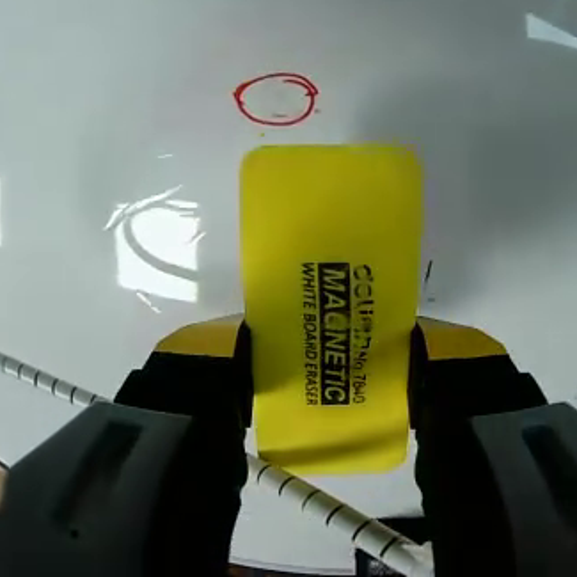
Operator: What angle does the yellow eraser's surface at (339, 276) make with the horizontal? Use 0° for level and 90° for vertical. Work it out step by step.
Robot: Normal (right, down, forward): [-0.09, 0.25, -0.96]
Up: [-0.12, 0.34, -0.93]
Result: 6°
